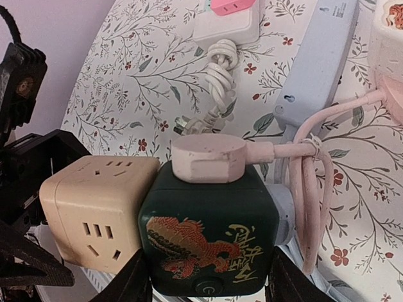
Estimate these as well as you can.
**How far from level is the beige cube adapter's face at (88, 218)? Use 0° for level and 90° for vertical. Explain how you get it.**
Normal (right, down, forward): [-0.04, 0.27, -0.96]
Up: [-0.53, -0.15, -0.83]
Result: 39°.

